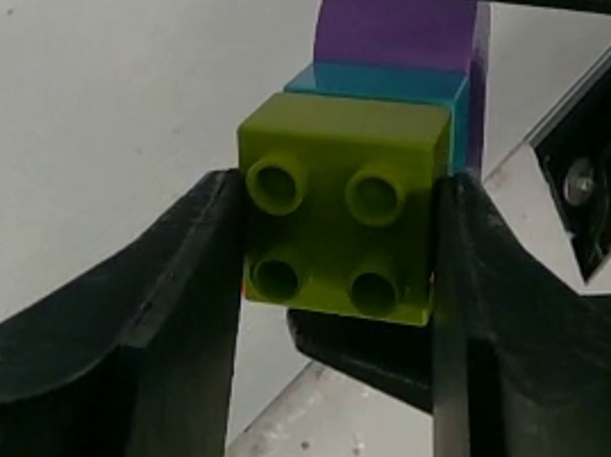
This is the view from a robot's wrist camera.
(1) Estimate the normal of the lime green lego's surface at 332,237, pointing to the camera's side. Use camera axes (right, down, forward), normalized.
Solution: (-0.25, 0.38, -0.89)
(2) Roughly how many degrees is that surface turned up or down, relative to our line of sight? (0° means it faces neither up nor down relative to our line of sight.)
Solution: 24° down
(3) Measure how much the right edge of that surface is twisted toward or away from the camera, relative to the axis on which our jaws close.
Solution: 11° toward
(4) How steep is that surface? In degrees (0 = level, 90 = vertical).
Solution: 50°
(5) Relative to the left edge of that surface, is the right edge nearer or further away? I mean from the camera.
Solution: nearer
